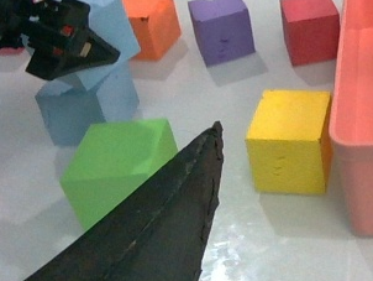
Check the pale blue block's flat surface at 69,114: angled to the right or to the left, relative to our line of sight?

To the left.

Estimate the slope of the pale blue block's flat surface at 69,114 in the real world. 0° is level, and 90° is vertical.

88 degrees.

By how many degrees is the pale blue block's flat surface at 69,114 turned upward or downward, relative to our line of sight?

45 degrees downward.

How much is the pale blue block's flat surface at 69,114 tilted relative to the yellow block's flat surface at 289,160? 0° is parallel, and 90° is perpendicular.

9 degrees.

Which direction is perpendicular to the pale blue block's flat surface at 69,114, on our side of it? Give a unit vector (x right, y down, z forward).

x=-0.21, y=0.70, z=-0.68

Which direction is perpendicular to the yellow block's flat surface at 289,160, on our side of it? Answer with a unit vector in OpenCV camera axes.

x=-0.36, y=0.68, z=-0.64

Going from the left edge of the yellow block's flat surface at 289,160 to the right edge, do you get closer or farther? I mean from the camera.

Closer.

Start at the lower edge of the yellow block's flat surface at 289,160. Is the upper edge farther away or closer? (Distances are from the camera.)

Closer.

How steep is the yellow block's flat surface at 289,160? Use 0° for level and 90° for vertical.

90 degrees.

